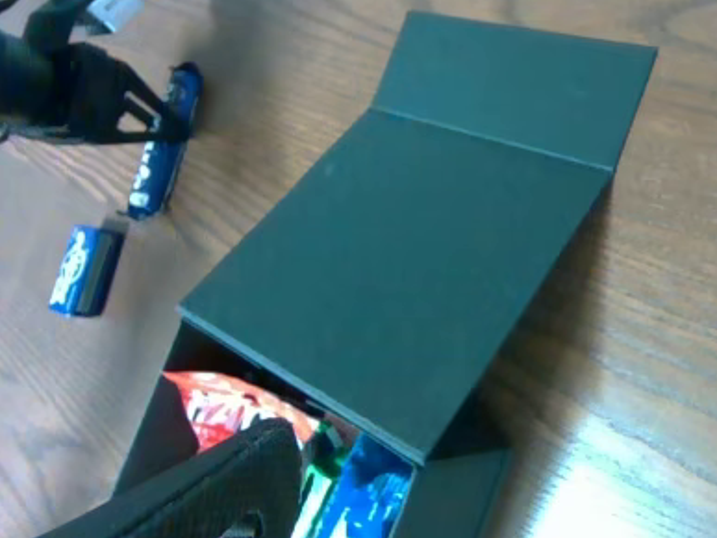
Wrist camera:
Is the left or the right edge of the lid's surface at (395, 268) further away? left
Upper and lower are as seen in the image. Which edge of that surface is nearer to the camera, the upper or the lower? lower
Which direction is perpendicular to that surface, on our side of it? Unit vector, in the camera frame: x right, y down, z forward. (-0.46, -0.56, -0.68)
